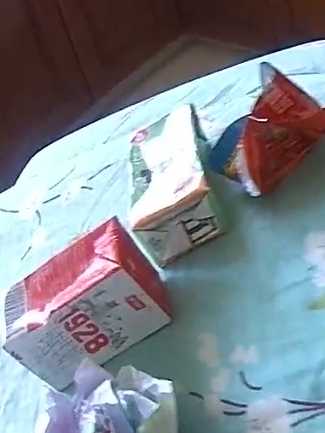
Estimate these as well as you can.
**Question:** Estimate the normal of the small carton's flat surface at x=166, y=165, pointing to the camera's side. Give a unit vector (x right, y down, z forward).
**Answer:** [-0.49, -0.64, -0.59]

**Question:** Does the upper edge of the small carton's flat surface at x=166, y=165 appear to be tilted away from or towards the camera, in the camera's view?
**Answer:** away

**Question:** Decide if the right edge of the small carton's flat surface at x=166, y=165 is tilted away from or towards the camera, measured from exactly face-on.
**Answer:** towards

